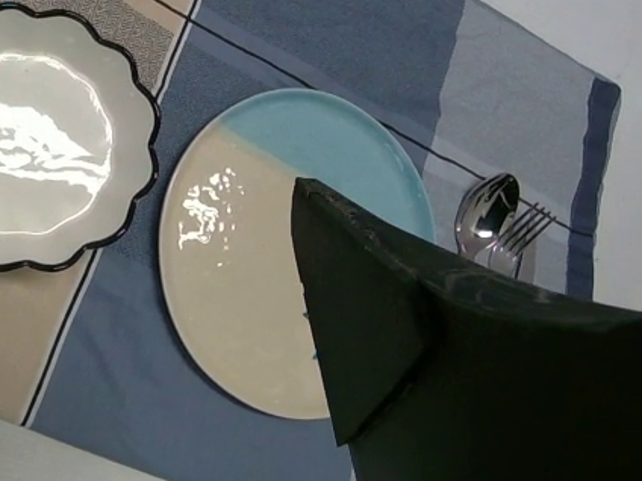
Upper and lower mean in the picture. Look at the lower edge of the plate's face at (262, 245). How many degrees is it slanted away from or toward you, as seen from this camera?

1° away

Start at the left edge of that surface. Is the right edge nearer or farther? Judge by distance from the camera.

farther

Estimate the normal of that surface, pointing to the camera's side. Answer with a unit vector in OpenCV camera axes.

x=0.58, y=0.00, z=-0.82

